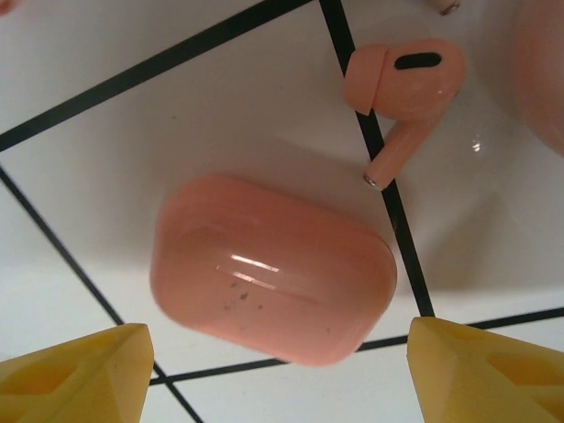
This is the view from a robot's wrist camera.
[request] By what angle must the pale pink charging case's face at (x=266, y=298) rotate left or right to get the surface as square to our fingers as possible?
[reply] Turn it right by 7°
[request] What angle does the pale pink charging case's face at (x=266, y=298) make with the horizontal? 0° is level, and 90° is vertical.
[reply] 4°
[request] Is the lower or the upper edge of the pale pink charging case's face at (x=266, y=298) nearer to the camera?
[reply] Upper
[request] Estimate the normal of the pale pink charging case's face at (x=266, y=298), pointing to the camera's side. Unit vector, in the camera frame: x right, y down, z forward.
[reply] x=-0.10, y=0.44, z=-0.89
